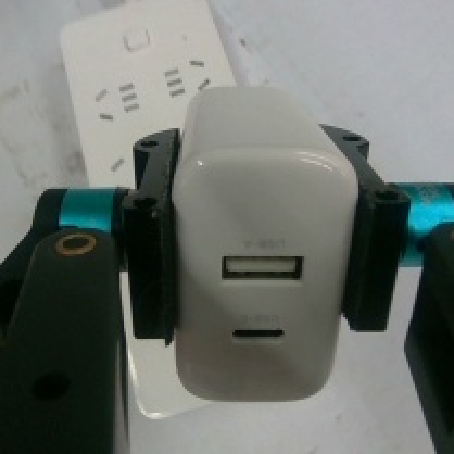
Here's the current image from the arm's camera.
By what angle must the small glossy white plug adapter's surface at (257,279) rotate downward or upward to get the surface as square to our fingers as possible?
turn it up by 3°
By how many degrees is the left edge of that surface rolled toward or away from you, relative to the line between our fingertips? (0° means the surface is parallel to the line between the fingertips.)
away by 1°
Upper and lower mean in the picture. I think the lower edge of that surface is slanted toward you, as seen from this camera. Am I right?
no
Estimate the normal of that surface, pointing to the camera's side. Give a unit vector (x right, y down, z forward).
(0.02, 0.43, -0.90)
